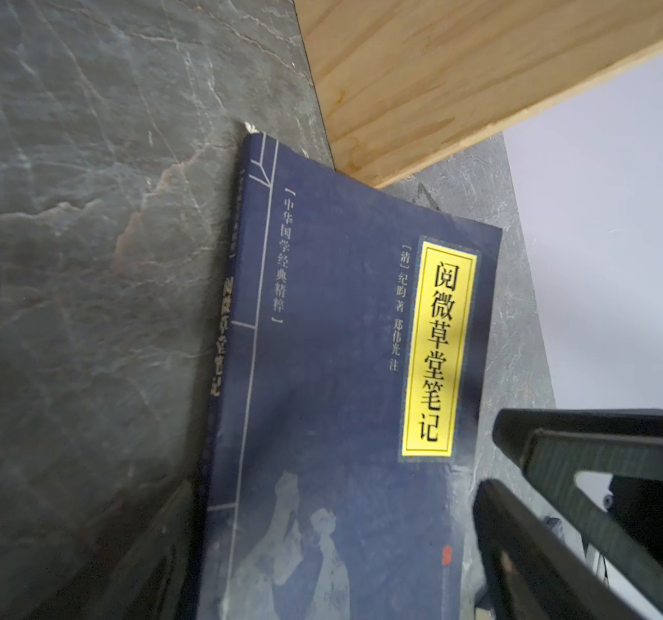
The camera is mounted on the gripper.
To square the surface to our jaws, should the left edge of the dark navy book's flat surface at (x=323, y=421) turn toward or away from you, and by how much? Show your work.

Normal (right, down, forward): [0.60, -0.11, -0.79]
Line between the fingertips: [1.00, 0.00, 0.03]
Result: turn it away from me by 36°

